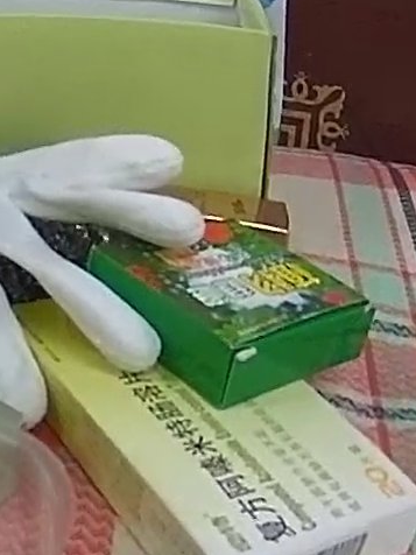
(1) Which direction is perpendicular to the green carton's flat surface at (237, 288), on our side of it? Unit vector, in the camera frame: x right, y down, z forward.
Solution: x=0.15, y=-0.88, z=-0.44
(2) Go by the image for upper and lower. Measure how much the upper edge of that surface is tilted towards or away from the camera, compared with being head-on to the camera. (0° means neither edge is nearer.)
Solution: 63 degrees away
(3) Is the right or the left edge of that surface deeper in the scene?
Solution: Right
